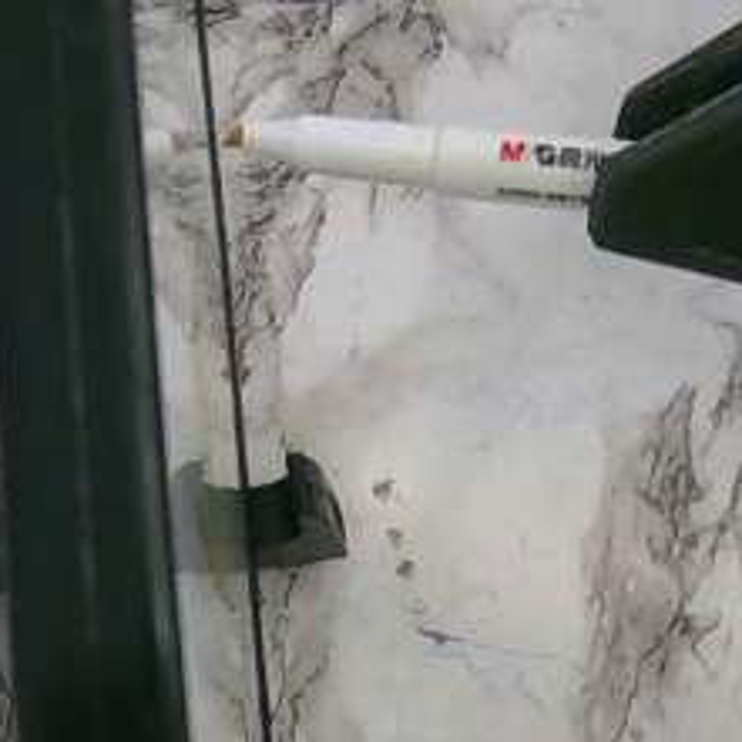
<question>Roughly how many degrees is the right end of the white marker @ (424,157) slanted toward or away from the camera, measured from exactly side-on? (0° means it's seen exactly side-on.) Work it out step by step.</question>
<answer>Ends: right (620,180); left (229,135)
Axis, left to right (right, down, forward): x=0.98, y=0.13, z=-0.14
Result: Toward by 7°</answer>
